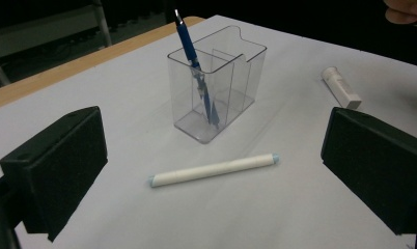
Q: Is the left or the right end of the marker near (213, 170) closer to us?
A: Left
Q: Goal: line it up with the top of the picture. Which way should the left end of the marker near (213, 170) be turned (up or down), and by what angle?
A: Turn it 11 degrees up
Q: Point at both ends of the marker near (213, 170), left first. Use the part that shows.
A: (149, 182) and (279, 157)
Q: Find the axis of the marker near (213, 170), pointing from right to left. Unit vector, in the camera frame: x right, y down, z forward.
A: [-0.97, 0.15, -0.21]
